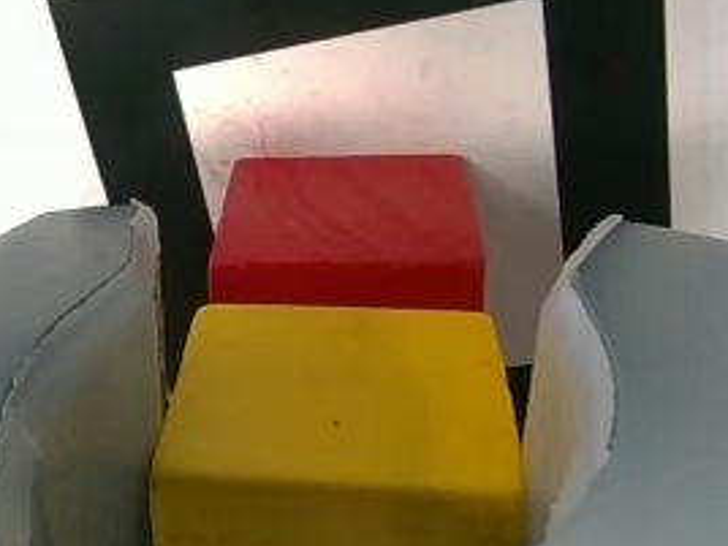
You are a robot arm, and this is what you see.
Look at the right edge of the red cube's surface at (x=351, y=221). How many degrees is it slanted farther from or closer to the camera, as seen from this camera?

3 degrees closer to the camera

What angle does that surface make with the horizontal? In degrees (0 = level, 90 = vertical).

89 degrees

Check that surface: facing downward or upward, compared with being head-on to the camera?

upward

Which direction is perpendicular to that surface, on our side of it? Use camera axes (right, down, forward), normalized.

x=-0.02, y=-0.87, z=-0.49

